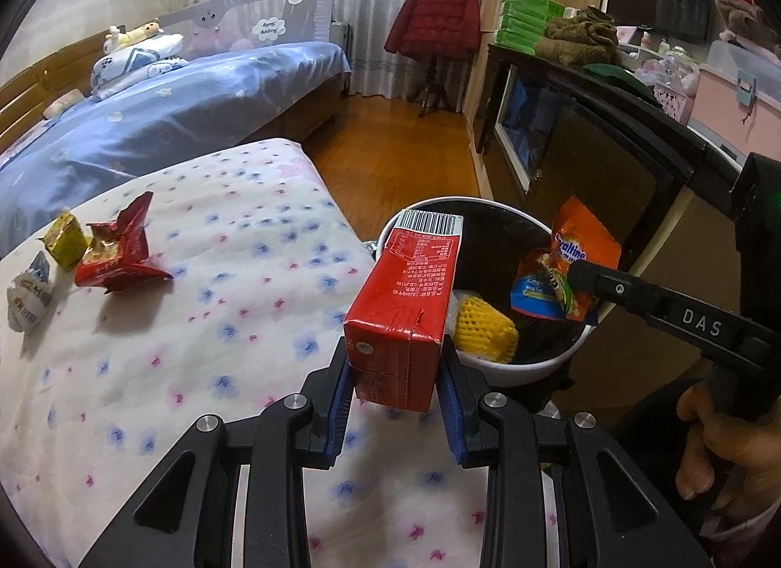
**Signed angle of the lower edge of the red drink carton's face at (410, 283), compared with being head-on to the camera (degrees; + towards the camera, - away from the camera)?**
51

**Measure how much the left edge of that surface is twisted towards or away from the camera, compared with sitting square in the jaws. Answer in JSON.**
{"direction": "away", "degrees": 1}

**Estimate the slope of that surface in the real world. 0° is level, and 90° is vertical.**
13°

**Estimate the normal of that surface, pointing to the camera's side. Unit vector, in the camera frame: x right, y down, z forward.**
[-0.02, -0.78, -0.63]

